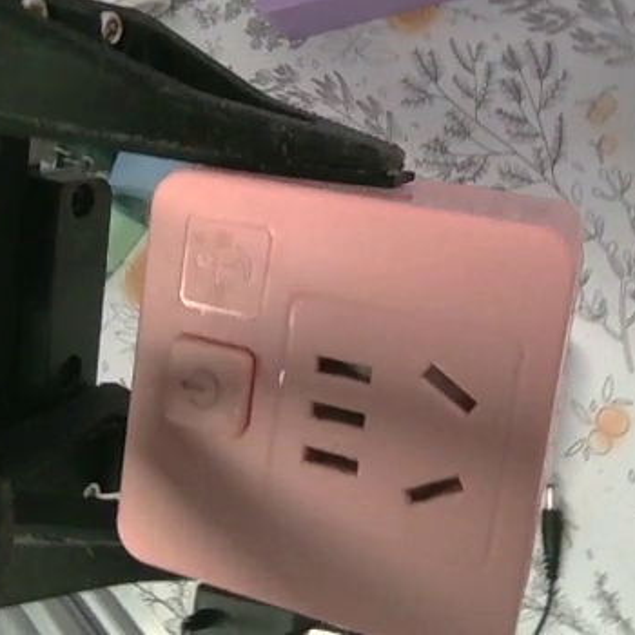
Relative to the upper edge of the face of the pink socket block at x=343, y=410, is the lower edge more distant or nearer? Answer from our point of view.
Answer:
more distant
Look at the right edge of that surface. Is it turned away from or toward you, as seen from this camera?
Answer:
toward me
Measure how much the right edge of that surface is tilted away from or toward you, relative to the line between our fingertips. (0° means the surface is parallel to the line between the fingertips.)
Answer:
toward me by 15°
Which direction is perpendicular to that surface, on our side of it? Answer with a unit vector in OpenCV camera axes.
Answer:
x=-0.33, y=0.19, z=-0.92
